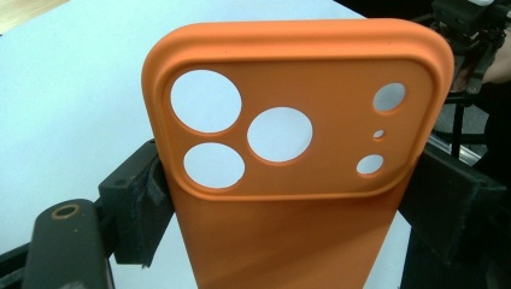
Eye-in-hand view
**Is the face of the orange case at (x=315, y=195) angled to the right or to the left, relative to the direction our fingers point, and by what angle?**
0°

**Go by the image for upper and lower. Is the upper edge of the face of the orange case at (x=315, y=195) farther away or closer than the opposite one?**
closer

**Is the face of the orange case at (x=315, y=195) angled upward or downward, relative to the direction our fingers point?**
down

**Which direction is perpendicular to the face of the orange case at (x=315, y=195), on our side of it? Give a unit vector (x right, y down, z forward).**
x=0.00, y=0.52, z=-0.86

